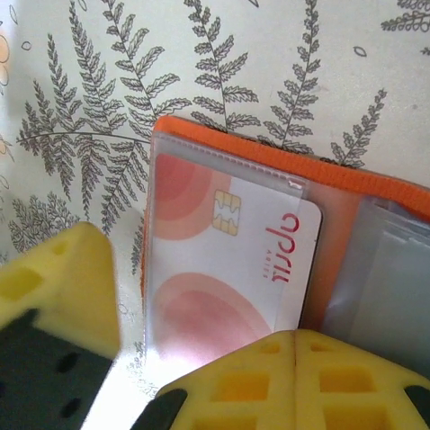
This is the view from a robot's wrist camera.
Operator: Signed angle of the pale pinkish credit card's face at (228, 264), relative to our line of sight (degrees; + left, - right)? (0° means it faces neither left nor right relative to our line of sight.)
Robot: 41
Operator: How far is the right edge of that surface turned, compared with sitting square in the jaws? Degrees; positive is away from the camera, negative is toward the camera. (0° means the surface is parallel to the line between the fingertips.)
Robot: -29
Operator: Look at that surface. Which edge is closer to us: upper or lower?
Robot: The upper edge.
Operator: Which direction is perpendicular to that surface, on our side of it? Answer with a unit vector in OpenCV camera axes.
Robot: (-0.65, 0.22, -0.73)
